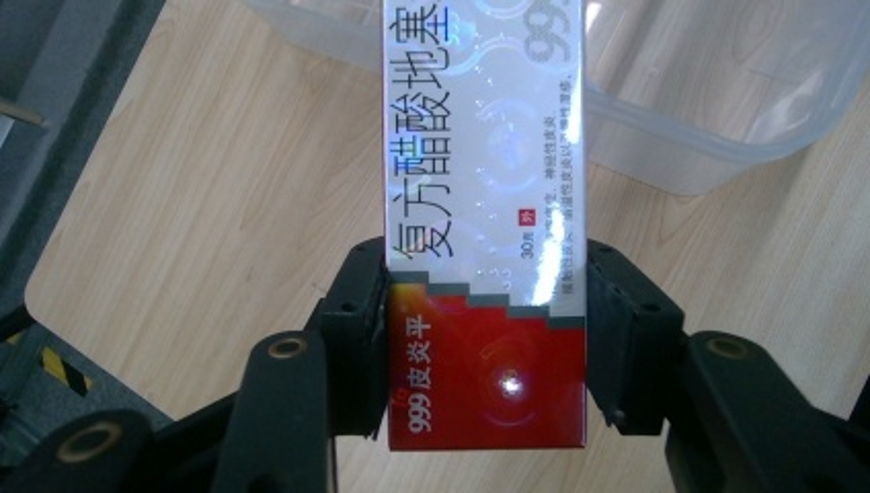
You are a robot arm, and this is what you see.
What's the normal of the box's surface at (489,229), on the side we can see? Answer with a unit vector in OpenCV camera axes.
(-0.03, 0.01, -1.00)
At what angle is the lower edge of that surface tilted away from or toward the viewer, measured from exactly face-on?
2° toward
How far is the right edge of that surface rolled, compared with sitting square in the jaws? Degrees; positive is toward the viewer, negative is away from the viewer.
2
